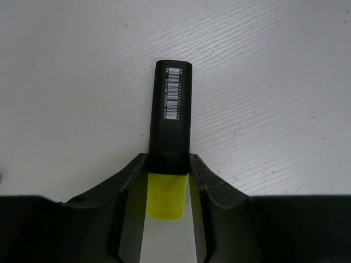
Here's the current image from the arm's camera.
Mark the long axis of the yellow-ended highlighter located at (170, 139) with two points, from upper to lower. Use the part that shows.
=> (175, 60) and (164, 220)
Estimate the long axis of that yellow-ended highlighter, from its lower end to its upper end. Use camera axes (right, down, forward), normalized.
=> x=0.07, y=-1.00, z=-0.06
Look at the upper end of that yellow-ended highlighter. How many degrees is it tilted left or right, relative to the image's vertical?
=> 4 degrees right
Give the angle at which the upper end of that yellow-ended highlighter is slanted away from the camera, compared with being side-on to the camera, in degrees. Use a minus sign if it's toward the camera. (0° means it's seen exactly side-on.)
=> -7
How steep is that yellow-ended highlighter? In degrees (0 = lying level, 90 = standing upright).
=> 1 degree
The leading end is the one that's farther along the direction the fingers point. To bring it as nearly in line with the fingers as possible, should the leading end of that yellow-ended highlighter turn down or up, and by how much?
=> turn it 43 degrees down
